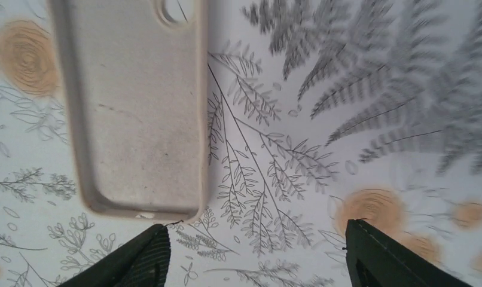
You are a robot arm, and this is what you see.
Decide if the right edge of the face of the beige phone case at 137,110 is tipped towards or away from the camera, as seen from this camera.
Towards

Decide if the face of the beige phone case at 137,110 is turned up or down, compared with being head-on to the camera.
Down

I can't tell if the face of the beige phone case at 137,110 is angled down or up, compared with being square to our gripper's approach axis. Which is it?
Up

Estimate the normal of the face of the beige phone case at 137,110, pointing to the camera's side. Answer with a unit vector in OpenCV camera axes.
x=-0.11, y=0.28, z=-0.95

